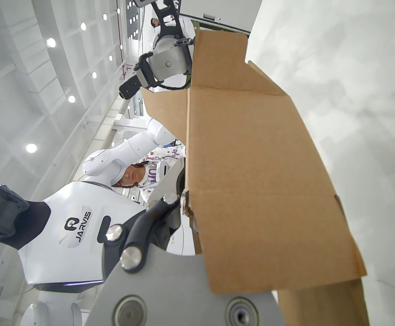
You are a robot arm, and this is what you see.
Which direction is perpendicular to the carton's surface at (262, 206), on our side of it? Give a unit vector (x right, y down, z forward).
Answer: (0.10, -0.50, -0.86)
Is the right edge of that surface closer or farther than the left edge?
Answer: farther
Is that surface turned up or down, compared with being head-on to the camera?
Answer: up
